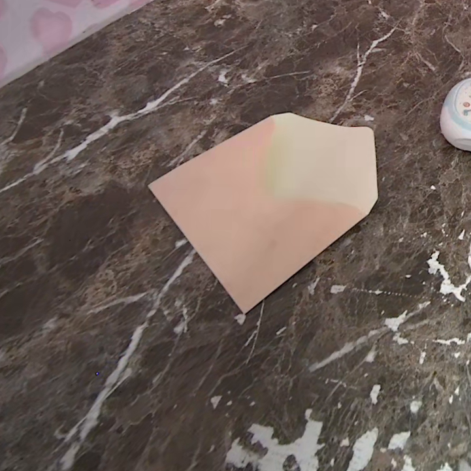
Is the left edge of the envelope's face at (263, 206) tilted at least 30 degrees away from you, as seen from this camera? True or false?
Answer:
false
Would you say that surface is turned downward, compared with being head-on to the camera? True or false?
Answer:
false
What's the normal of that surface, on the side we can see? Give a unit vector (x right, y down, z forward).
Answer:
x=-0.31, y=-0.50, z=-0.81
